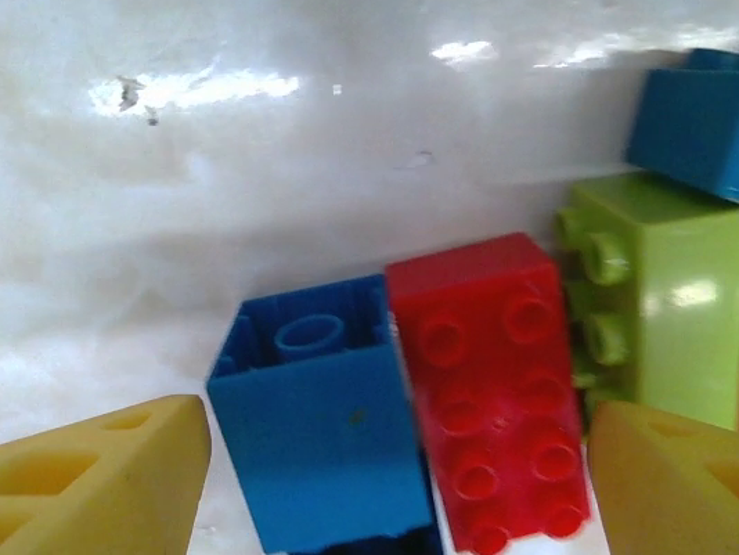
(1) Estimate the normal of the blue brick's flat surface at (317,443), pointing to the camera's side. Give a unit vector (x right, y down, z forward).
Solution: (0.04, 0.37, -0.93)
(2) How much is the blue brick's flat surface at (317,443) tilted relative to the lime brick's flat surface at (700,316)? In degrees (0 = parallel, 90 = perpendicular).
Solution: 3°
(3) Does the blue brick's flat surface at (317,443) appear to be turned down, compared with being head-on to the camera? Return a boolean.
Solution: True
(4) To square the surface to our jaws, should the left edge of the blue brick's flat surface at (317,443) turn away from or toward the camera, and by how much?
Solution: Turn it 5° away from the camera
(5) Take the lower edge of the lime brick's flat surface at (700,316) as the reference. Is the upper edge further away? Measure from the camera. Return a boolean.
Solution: False
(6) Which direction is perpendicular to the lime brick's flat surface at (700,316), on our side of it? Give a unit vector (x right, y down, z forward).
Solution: (0.00, 0.41, -0.91)
